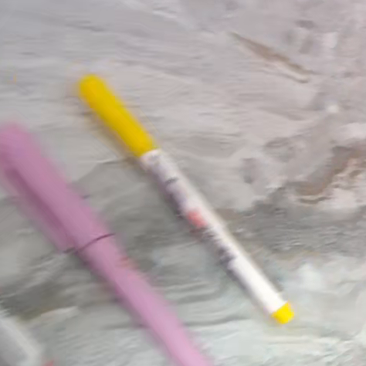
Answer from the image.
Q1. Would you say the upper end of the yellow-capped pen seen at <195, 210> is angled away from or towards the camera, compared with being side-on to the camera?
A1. Away.

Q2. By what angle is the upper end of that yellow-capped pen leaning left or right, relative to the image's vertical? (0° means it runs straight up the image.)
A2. 40 degrees left.

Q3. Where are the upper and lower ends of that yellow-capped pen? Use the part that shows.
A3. <84, 76> and <288, 322>

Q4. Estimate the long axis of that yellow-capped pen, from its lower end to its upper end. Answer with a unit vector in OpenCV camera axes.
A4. (-0.58, -0.77, 0.26)

